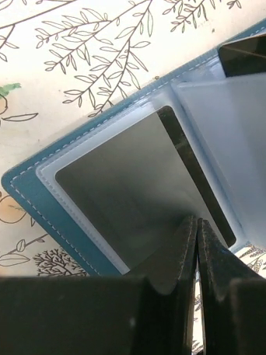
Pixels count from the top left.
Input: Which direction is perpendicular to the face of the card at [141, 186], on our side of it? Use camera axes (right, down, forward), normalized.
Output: [0.14, 0.29, -0.95]
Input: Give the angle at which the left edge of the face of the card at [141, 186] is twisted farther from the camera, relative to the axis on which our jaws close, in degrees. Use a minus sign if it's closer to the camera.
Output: -20
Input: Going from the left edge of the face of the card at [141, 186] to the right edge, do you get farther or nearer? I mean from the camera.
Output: farther
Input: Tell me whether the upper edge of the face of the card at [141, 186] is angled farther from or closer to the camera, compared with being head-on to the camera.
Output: closer
